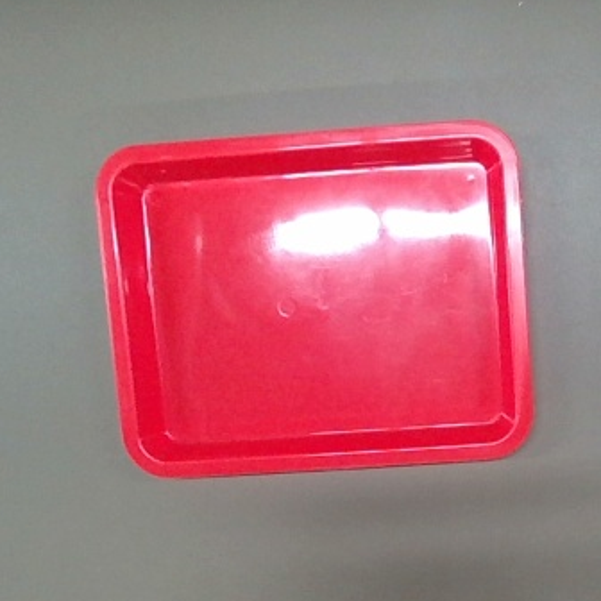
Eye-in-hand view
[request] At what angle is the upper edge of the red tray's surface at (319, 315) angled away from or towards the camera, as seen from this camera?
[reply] 0 degrees
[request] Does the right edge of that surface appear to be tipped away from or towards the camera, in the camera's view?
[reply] towards the camera
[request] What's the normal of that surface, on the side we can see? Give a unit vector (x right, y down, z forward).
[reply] [-0.24, -0.03, -0.97]
